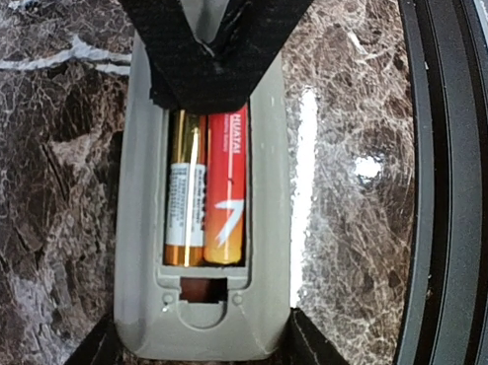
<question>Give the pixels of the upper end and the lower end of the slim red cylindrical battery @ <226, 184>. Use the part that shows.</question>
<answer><229, 105> and <221, 263></answer>
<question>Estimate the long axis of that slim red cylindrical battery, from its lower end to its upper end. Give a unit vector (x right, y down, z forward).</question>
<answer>x=0.04, y=-0.99, z=0.11</answer>
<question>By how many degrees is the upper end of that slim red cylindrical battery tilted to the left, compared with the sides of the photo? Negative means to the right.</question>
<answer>-3</answer>
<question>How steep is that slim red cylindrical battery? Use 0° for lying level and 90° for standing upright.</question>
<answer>4°</answer>
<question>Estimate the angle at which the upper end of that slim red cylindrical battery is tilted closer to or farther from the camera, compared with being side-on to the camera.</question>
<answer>6° farther from the camera</answer>
